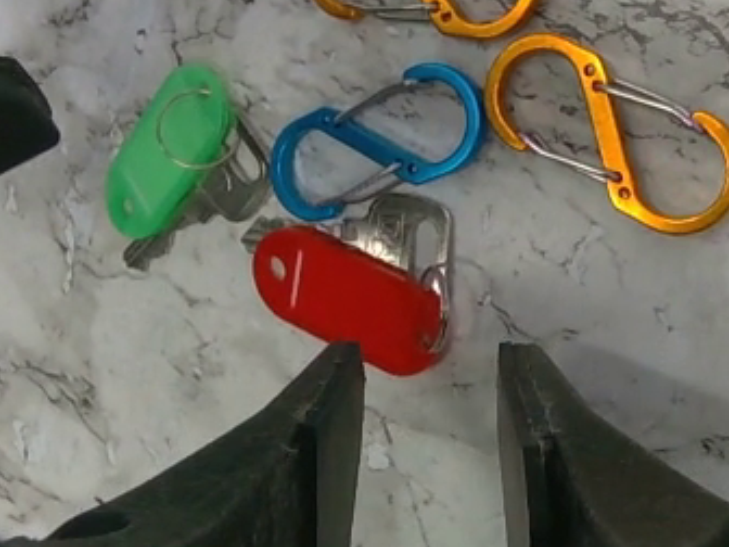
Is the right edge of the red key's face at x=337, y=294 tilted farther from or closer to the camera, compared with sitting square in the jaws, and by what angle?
30° closer to the camera

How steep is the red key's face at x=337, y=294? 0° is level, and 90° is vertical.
4°

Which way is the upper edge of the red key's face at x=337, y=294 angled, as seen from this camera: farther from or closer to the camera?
closer to the camera

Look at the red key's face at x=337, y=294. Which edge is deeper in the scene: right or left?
the left edge

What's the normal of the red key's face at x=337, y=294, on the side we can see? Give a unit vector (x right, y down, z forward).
[-0.58, 0.14, -0.80]

